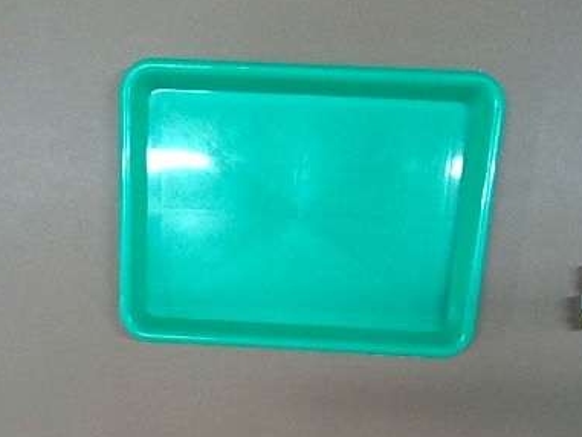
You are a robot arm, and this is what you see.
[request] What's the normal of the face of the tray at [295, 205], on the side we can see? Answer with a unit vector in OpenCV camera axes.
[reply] [0.04, 0.01, -1.00]
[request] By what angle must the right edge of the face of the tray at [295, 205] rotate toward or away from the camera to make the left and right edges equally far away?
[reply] Turn it 3 degrees toward the camera
